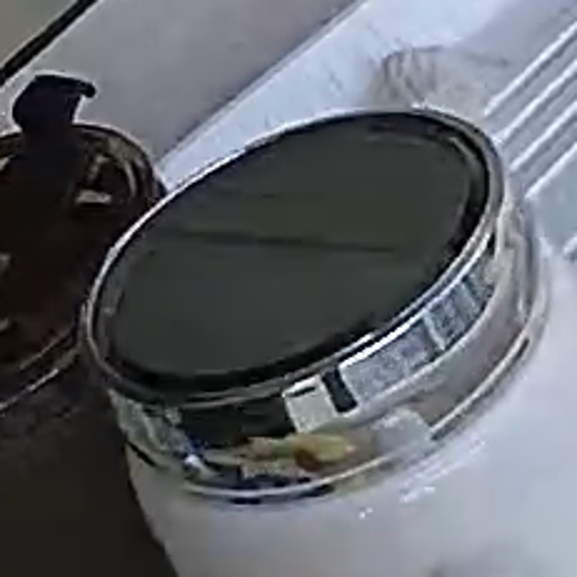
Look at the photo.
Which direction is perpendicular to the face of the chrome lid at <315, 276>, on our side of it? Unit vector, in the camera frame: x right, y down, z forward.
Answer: (-0.39, -0.75, -0.54)
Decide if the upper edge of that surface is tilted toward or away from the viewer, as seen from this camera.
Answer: Away
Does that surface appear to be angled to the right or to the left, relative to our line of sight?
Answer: Left
